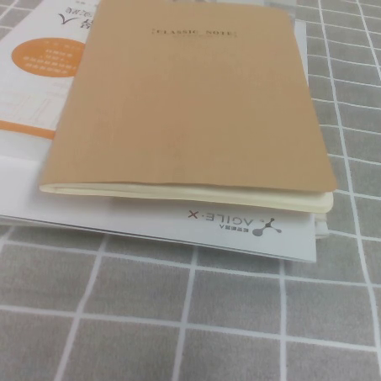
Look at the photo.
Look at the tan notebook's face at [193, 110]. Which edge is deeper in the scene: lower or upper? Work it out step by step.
Normal (right, down, forward): (0.02, -0.73, -0.68)
Result: The upper edge
